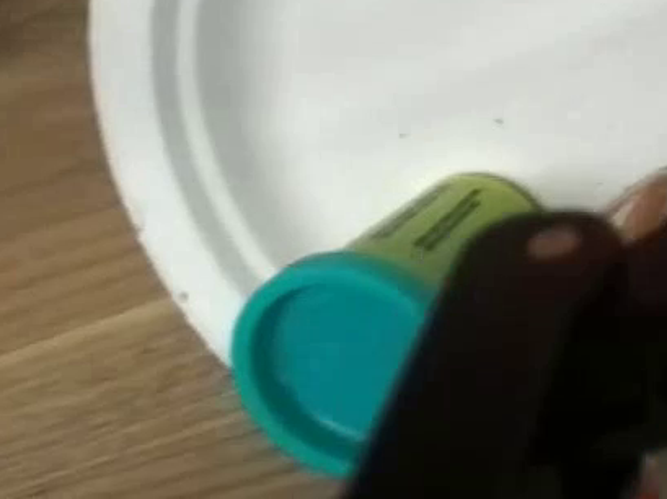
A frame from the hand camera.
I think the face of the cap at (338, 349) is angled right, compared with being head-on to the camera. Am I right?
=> no
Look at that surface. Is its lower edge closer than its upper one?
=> no
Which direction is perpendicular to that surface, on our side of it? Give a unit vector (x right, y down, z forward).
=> x=-0.47, y=0.50, z=-0.73
